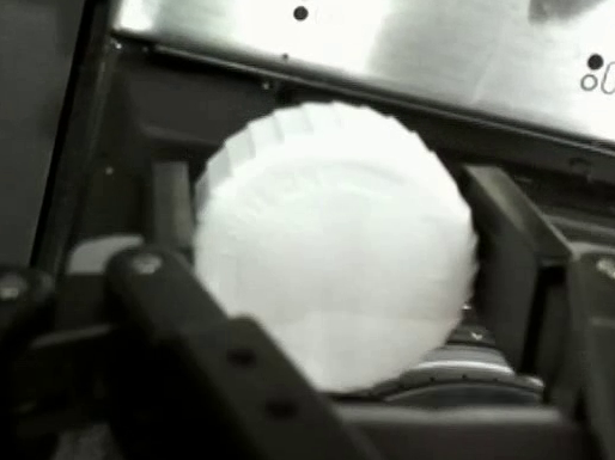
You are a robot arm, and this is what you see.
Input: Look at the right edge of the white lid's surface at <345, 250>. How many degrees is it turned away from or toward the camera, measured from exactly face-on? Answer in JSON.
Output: {"direction": "away", "degrees": 7}
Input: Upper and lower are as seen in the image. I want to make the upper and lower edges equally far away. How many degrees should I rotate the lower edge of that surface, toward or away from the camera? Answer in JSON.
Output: {"turn": "toward", "degrees": 13}
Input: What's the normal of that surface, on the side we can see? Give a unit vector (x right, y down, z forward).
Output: x=0.09, y=0.21, z=-0.97
